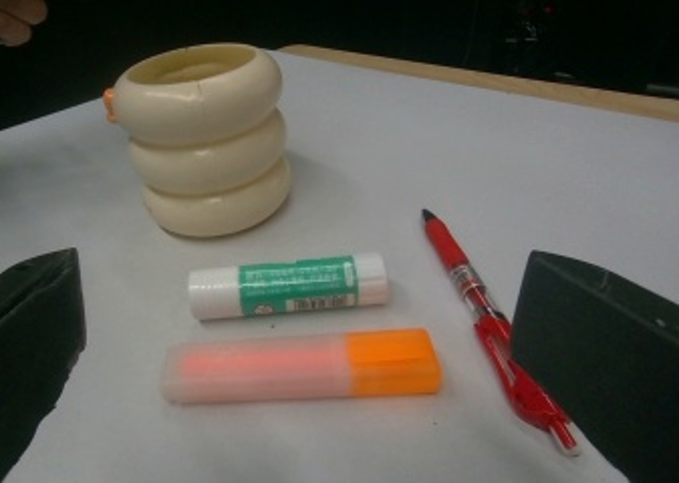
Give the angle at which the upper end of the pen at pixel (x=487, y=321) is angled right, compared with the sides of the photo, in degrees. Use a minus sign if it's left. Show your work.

Ends: upper (x=426, y=209); lower (x=561, y=458)
Result: -28

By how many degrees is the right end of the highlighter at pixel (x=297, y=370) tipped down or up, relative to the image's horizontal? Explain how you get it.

Ends: right (x=439, y=361); left (x=162, y=377)
Result: Up by 3°

